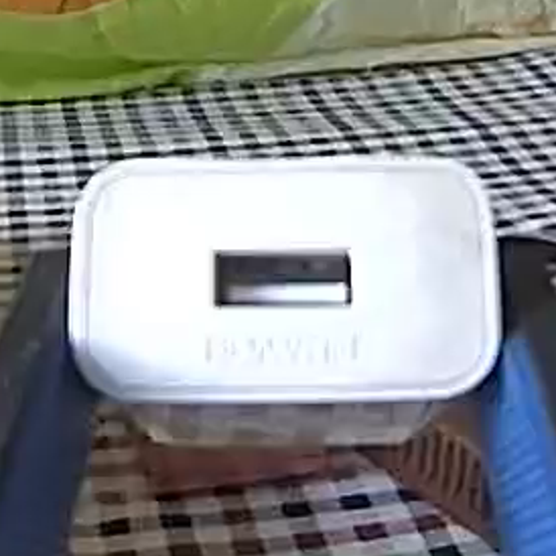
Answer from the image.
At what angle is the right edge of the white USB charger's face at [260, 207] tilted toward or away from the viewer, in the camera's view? 1° away
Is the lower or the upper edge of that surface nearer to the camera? lower
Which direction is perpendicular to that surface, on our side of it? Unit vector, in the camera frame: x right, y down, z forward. [0.03, -0.20, -0.98]
